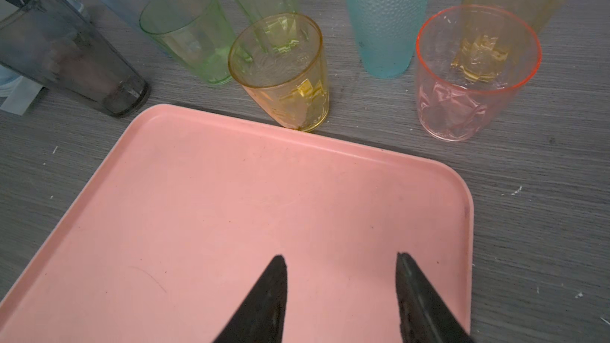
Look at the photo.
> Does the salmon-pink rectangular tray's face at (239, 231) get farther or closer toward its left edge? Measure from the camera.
Farther
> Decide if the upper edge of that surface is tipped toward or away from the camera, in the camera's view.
Away
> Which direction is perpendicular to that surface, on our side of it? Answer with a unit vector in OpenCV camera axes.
[-0.28, -0.34, -0.90]
